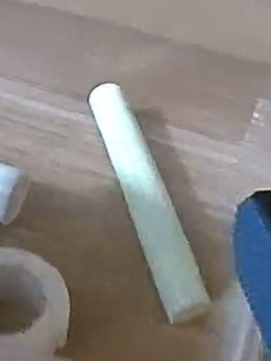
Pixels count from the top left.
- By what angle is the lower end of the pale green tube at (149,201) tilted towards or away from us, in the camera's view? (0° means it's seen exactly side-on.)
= Towards by 33 degrees
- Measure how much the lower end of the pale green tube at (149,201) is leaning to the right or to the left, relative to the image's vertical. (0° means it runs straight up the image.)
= Right by 21 degrees
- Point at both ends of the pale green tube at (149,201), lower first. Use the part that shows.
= (194,317) and (102,84)
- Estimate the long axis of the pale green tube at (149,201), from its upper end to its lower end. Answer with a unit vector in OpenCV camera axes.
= x=0.30, y=0.77, z=-0.56
